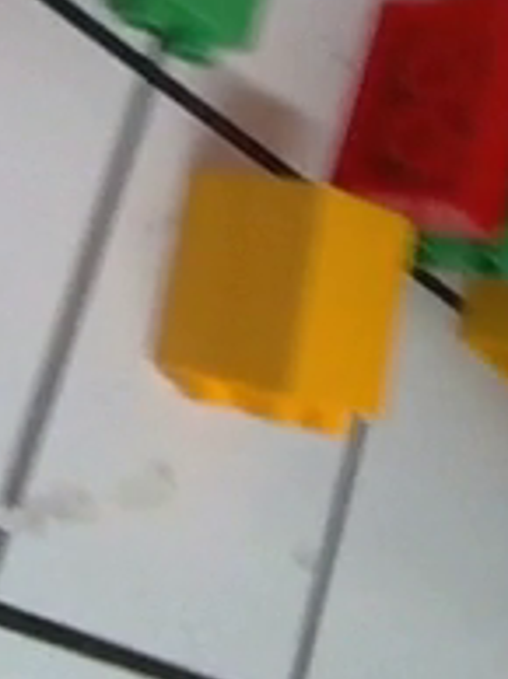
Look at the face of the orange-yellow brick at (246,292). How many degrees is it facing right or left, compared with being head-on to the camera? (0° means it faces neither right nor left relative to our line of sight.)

Left by 33°

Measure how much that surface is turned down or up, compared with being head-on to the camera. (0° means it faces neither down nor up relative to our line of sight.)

Up by 11°

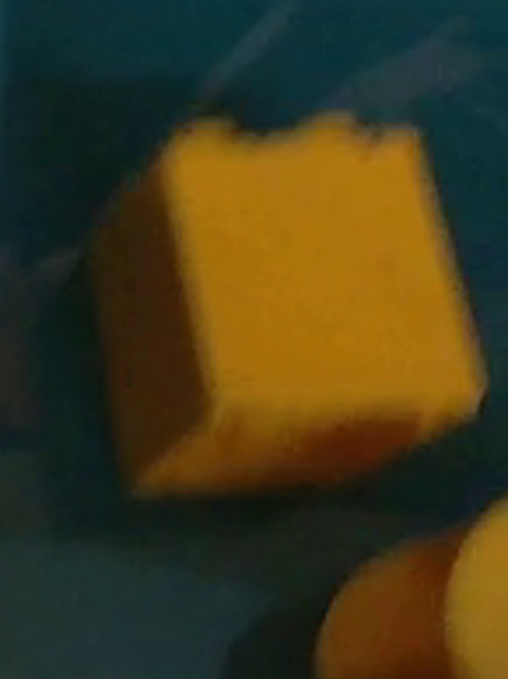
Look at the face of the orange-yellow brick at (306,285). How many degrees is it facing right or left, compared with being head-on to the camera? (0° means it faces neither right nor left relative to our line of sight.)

Right by 26°

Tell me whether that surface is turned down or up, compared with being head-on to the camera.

Up

